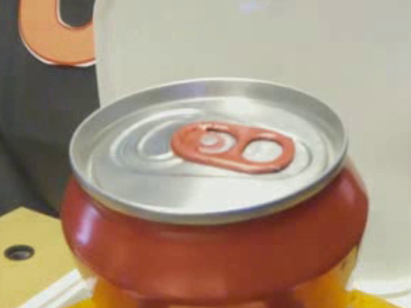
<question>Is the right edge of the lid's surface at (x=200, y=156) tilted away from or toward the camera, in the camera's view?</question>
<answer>Toward.</answer>
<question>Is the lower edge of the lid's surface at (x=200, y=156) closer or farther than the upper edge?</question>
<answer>Closer.</answer>
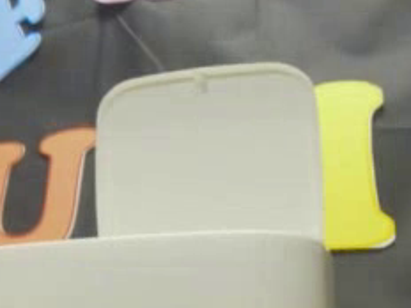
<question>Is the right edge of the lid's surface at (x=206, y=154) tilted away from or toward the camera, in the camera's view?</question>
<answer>Toward.</answer>
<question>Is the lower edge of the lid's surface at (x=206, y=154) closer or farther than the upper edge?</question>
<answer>Closer.</answer>
